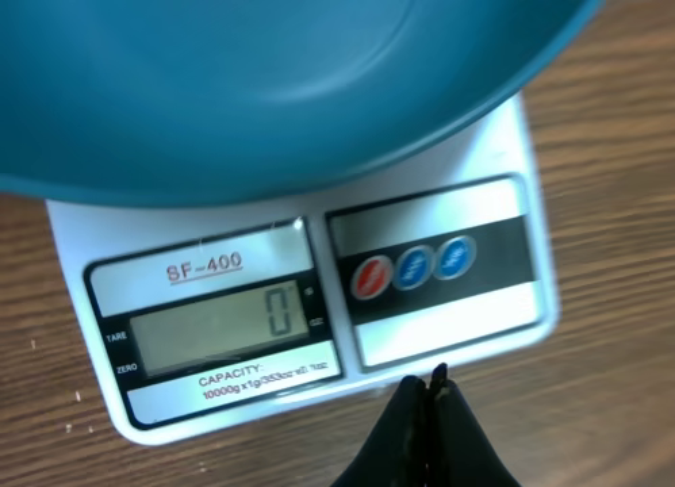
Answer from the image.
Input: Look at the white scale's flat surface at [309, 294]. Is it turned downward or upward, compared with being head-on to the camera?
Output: down
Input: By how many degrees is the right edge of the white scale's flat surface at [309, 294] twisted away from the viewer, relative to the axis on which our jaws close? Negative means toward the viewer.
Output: 10
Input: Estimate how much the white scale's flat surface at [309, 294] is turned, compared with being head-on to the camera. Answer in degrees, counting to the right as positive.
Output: -6
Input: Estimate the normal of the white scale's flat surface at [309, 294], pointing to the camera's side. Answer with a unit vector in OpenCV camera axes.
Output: (-0.04, 0.08, -1.00)
